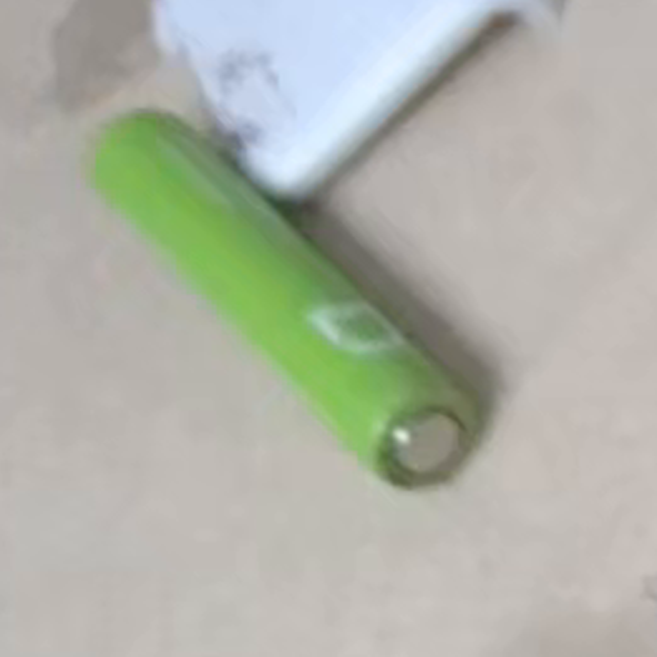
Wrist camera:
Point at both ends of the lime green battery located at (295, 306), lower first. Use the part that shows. (455, 468) and (113, 122)
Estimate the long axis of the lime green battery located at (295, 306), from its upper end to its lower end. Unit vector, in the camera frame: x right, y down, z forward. [0.50, 0.52, -0.70]
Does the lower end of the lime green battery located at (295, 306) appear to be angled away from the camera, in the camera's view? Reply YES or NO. NO
